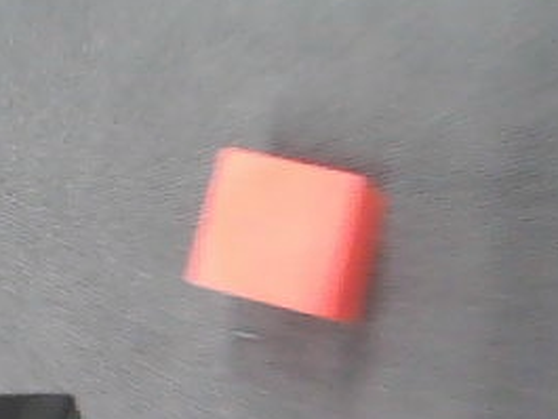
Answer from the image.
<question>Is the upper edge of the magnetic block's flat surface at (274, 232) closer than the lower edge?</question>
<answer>No.</answer>
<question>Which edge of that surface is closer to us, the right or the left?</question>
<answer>The right edge.</answer>
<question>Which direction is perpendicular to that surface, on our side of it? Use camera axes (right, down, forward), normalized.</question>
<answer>x=-0.29, y=-0.21, z=-0.93</answer>
